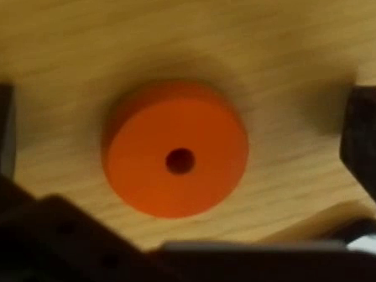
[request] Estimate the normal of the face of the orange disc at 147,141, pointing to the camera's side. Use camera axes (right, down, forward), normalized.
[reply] (0.21, 0.50, -0.84)
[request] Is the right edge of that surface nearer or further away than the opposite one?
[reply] further away
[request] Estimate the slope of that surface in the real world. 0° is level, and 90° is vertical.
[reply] 1 degree
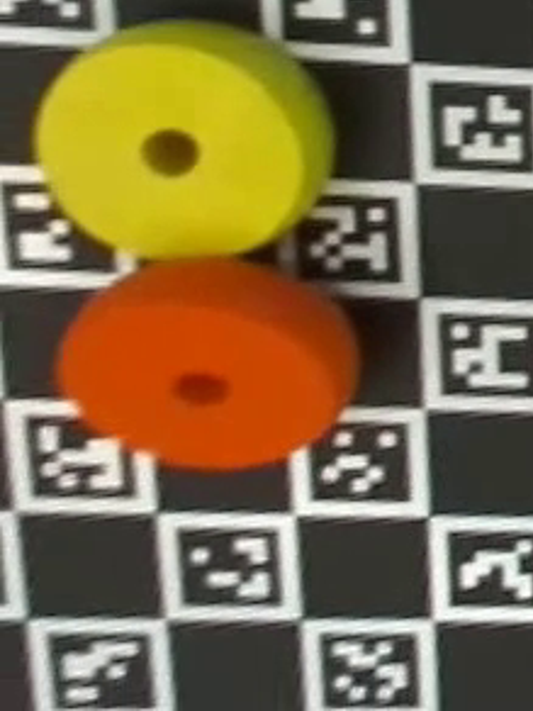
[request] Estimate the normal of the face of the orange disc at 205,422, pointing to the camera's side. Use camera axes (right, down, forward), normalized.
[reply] (-0.34, 0.66, -0.66)
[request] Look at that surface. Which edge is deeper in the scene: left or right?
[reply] left
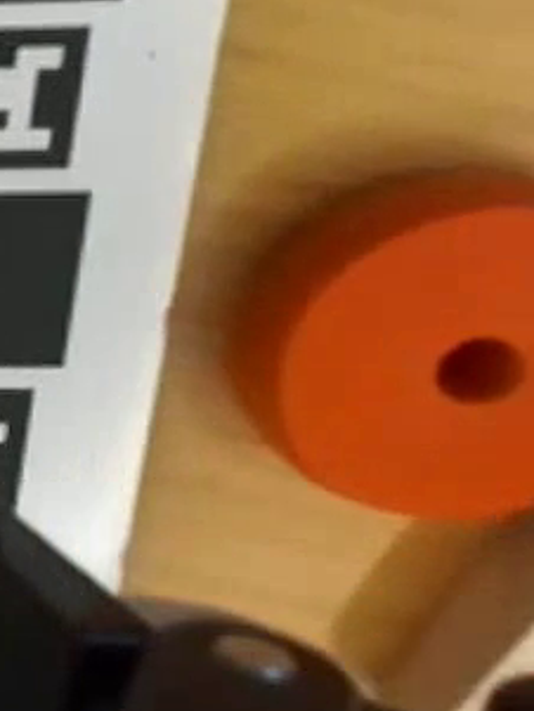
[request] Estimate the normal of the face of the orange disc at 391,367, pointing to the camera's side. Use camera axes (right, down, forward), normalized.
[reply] (0.35, 0.42, -0.84)
